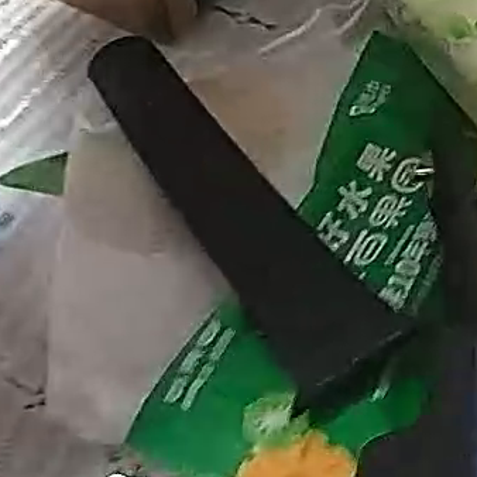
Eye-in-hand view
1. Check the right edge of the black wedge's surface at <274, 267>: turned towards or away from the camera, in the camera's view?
Towards.
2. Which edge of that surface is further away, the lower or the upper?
Upper.
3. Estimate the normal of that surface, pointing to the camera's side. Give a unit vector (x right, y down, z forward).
[-0.36, -0.61, -0.71]
